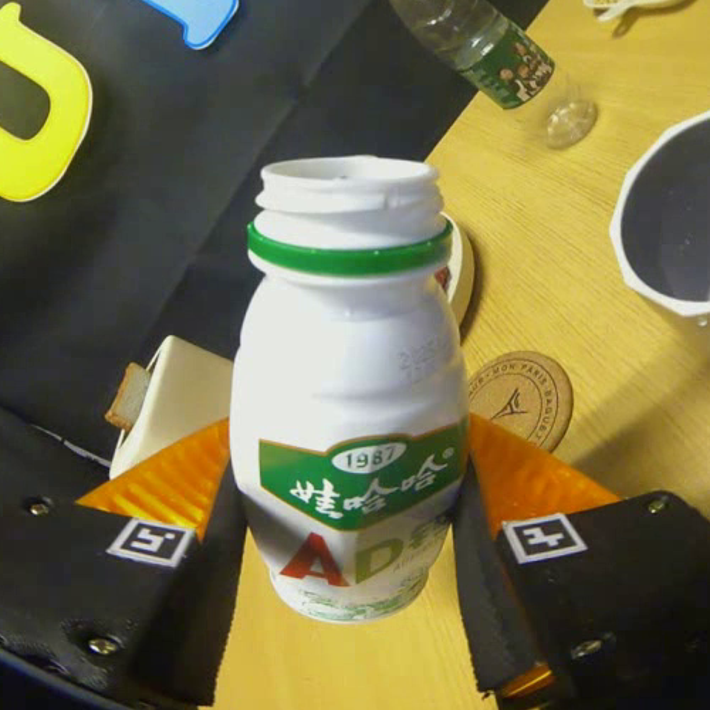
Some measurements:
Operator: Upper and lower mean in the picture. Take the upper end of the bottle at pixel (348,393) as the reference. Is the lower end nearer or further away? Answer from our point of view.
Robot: further away
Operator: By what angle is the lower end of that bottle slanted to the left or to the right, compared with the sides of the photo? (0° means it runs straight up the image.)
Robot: 1 degree left
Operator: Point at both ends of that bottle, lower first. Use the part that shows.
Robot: (346,622) and (352,156)
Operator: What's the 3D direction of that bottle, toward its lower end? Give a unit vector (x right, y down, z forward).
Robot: [-0.01, 0.93, 0.36]
